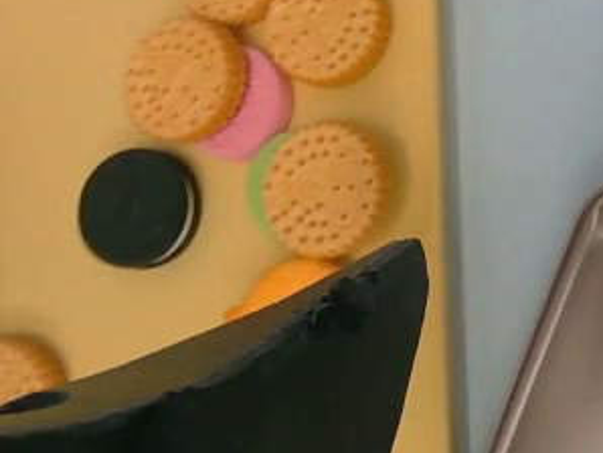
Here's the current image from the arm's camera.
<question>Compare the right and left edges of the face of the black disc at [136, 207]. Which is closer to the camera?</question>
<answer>right</answer>
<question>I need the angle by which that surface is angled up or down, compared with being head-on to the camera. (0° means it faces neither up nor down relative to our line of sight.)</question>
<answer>up by 5 degrees</answer>
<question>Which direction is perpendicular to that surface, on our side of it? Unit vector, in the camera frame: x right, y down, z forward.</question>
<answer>[-0.57, -0.03, -0.82]</answer>
